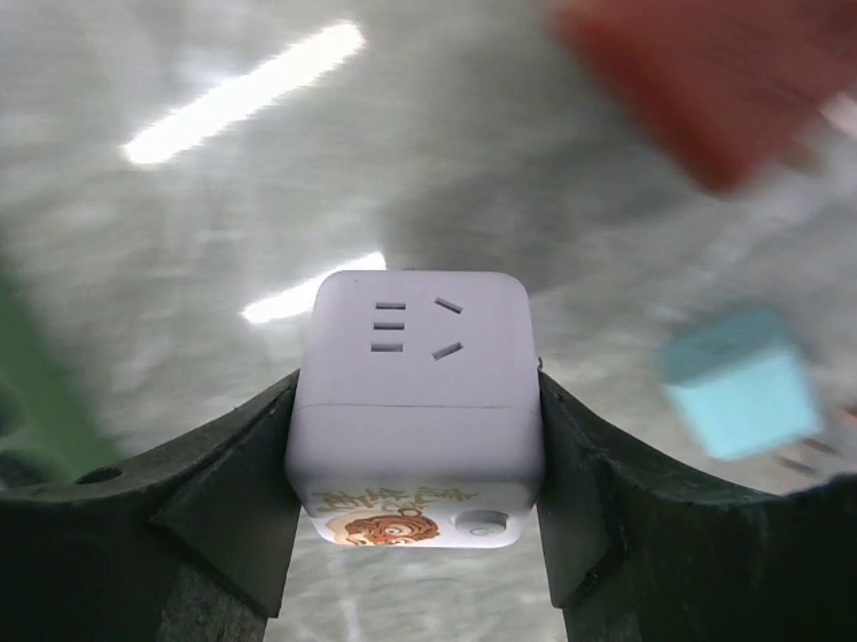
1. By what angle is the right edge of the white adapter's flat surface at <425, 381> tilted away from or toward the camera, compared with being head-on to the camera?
Toward the camera by 1°.
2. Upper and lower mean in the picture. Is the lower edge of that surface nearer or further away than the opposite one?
Nearer.
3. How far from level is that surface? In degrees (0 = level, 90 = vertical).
72°.
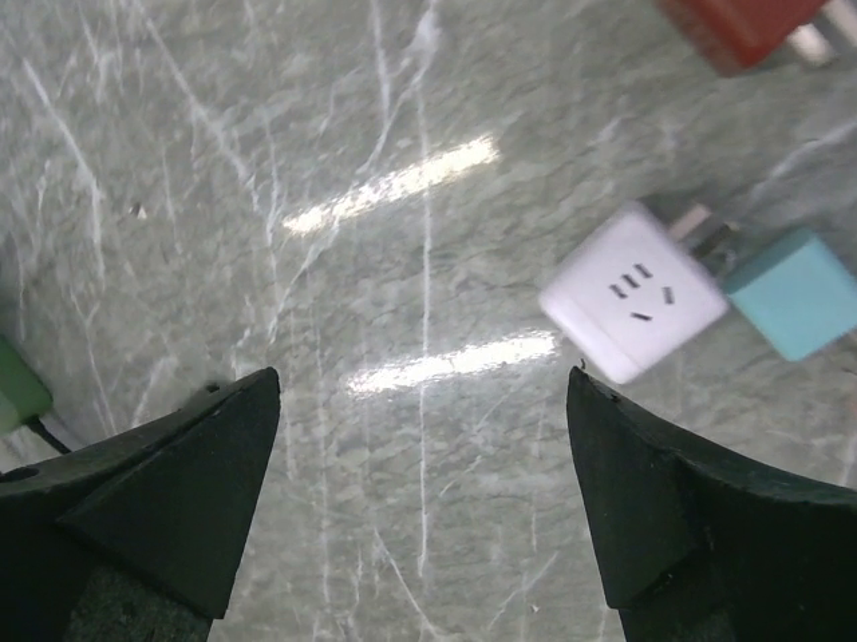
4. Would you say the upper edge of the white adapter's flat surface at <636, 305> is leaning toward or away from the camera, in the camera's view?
Toward the camera.
